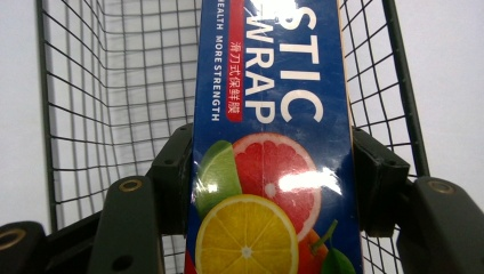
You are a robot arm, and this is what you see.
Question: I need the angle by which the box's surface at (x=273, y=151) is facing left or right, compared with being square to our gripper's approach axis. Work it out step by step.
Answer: Normal (right, down, forward): [0.01, -0.23, -0.97]
Fingers: [0.00, -0.30, 0.95]
Result: Right by 1°.

